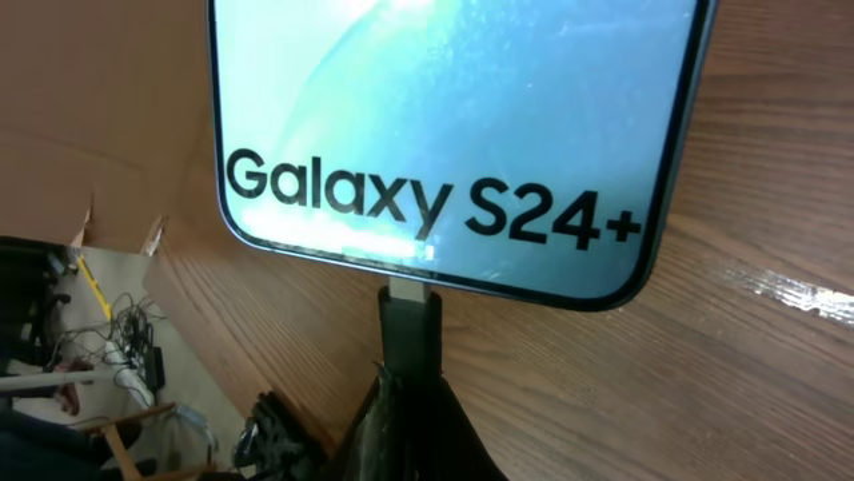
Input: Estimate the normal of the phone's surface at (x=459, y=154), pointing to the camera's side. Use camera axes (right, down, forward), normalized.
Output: x=-0.24, y=0.24, z=-0.94
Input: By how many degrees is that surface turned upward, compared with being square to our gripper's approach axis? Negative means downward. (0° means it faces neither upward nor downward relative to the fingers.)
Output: 10
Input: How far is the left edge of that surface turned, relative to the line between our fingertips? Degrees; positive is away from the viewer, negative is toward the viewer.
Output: 14
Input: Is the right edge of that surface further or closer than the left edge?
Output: Closer
